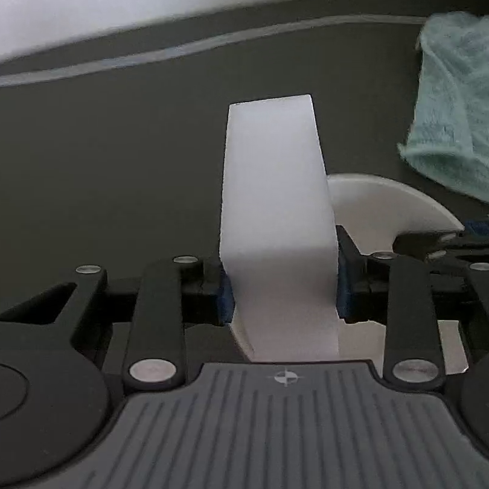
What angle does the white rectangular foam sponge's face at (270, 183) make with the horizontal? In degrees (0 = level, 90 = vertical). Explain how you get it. Normal (right, down, forward): [-0.14, -0.54, -0.83]
Up: [-0.04, -0.56, -0.83]
Result: 6°.
